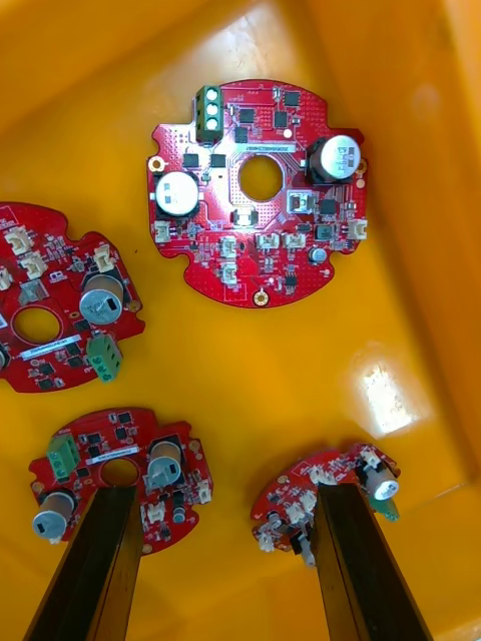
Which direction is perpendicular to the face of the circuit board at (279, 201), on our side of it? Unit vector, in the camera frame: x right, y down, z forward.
[0.15, 0.22, -0.96]
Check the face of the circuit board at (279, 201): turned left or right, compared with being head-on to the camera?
right
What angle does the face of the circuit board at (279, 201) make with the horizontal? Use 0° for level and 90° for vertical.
10 deg
